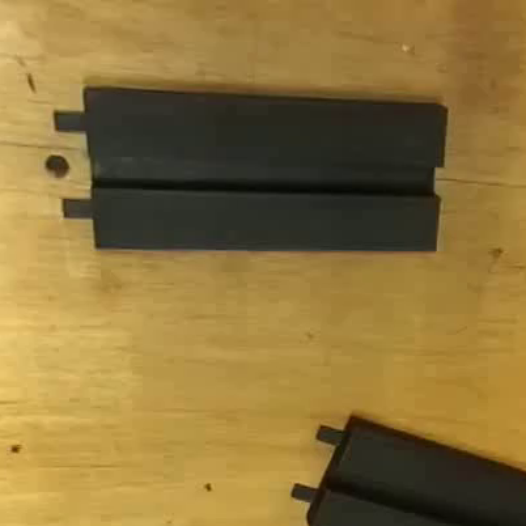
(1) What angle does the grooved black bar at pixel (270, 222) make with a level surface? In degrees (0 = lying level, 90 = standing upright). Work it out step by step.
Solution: Ends: right (438, 225); left (93, 218)
Axis, left to right (right, down, forward): (0.99, -0.01, 0.11)
Up: (0.09, 0.25, -0.96)
Result: 1 degree
